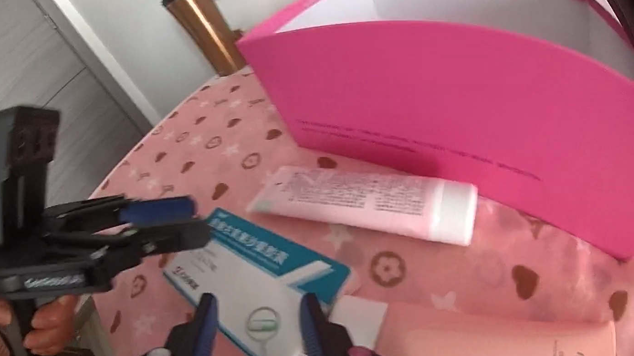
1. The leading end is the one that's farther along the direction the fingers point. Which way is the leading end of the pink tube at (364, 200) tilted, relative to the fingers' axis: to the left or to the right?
Left.
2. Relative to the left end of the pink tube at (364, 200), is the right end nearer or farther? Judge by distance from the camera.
Nearer.
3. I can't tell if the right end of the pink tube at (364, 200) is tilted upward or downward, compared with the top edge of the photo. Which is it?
Down.
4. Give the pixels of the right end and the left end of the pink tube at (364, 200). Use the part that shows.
(475, 221) and (250, 185)
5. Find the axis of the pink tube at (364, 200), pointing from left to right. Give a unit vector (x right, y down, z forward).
(0.81, 0.07, -0.58)
